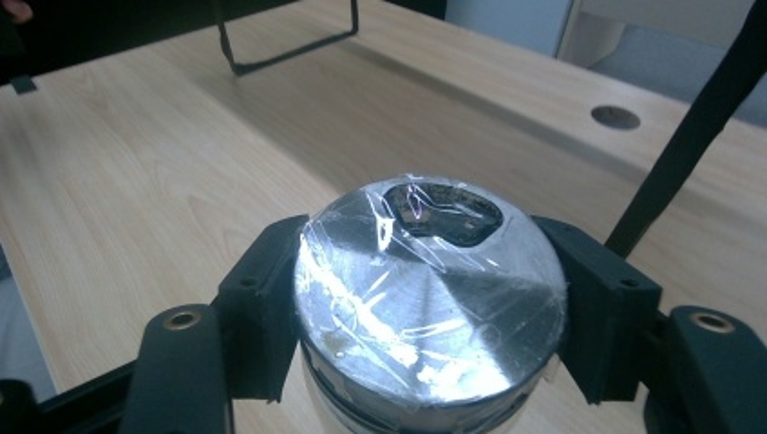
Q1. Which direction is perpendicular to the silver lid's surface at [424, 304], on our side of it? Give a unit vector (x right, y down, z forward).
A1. (0.02, -0.66, -0.75)

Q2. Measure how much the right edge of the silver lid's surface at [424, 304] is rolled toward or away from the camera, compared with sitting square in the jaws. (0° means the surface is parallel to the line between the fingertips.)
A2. 0 degrees.

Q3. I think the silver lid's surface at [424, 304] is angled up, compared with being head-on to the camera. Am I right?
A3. Yep.

